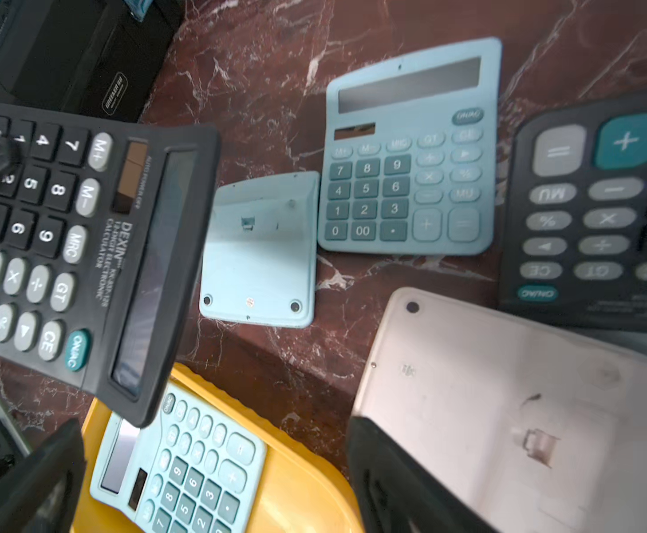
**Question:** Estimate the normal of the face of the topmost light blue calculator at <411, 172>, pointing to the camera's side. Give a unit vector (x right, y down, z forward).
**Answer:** x=-0.22, y=-0.14, z=-0.97

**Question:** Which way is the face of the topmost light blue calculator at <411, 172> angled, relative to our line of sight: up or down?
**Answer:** up

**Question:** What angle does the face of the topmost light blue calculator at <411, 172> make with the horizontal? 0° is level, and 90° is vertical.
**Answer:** 8°

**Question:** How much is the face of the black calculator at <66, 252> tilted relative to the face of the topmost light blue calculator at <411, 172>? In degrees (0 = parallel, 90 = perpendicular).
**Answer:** 20°

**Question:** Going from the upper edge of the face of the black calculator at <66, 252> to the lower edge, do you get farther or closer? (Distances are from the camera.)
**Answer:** closer

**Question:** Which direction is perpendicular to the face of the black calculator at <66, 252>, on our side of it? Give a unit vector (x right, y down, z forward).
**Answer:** x=0.13, y=-0.10, z=-0.99

